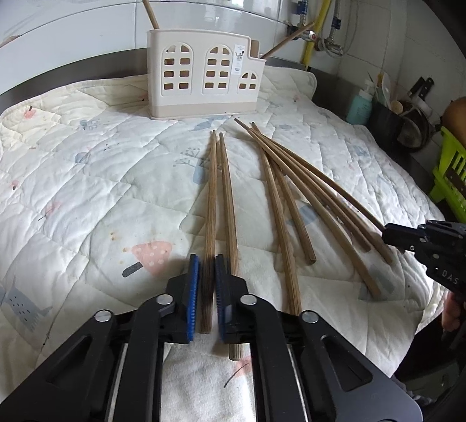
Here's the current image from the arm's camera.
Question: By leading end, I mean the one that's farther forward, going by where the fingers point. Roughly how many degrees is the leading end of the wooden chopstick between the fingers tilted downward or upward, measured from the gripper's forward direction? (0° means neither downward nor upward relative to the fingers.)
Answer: upward by 33°

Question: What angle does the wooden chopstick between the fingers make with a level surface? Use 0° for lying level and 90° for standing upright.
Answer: 0°

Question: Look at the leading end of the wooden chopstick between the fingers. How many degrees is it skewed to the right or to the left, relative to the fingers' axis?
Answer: to the right by 3°

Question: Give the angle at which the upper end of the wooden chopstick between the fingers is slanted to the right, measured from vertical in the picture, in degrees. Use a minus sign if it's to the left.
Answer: 3

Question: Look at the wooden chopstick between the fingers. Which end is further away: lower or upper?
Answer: the upper end

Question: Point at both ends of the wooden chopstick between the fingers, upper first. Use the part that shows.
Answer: <214, 130> and <204, 333>

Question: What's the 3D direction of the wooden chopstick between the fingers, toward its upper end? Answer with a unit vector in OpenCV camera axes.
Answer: (-0.04, -0.75, 0.66)

